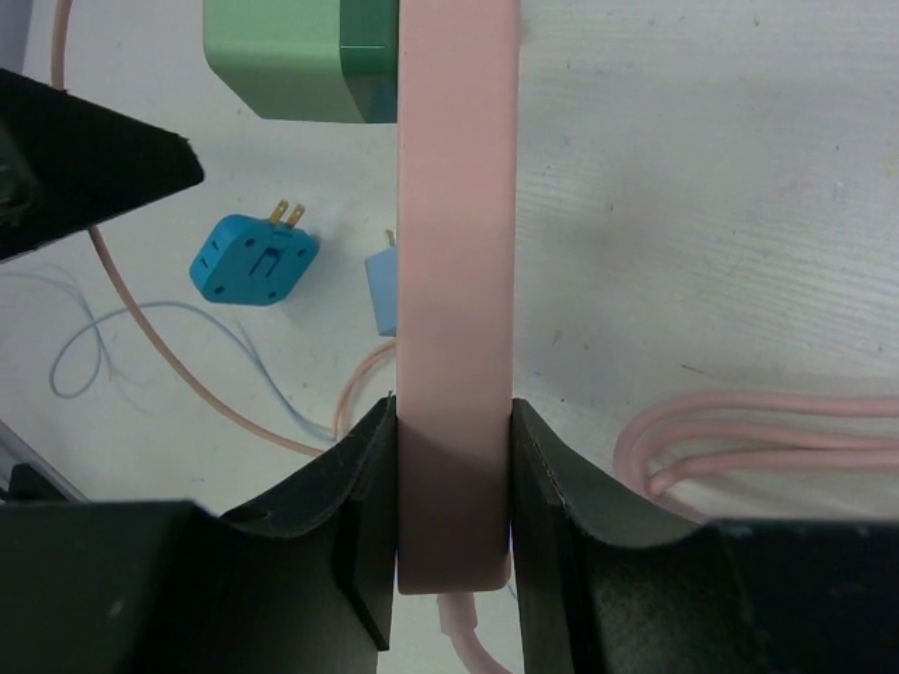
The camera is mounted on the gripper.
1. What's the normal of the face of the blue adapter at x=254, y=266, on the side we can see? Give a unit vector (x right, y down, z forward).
[0.61, 0.70, -0.38]
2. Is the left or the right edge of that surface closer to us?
Left.
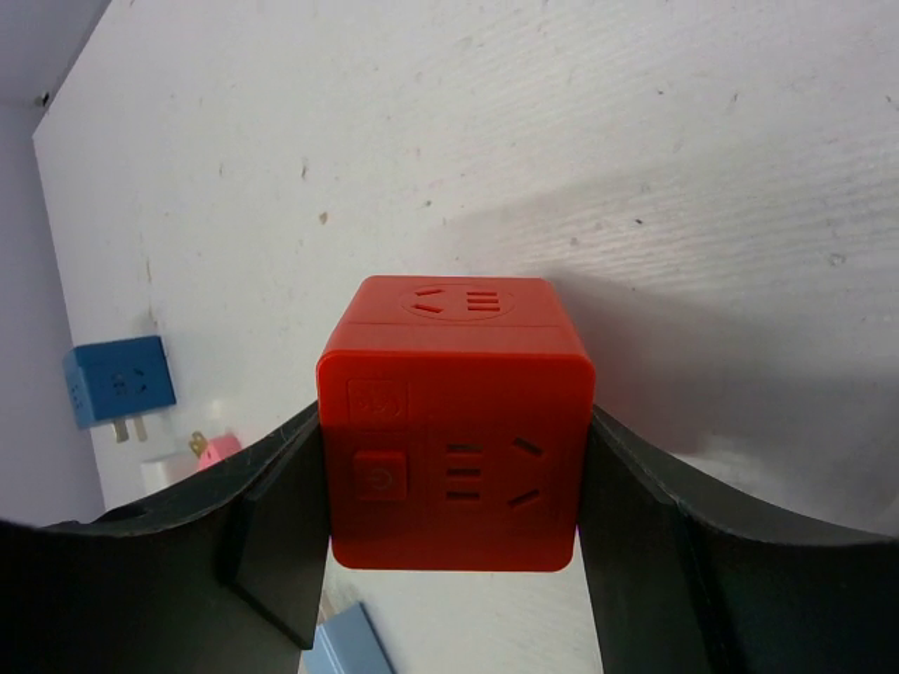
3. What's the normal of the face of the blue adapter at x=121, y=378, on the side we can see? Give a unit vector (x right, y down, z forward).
[0.66, -0.17, -0.73]
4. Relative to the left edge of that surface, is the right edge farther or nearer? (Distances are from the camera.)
Farther.
